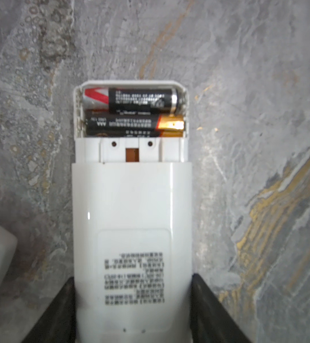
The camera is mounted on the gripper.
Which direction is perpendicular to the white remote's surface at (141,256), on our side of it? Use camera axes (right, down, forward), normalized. (0.14, 0.00, -0.99)
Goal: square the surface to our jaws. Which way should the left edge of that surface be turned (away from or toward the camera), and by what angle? Turn it away from the camera by 1 degree
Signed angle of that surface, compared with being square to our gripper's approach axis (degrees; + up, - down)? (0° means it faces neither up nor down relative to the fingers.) 25
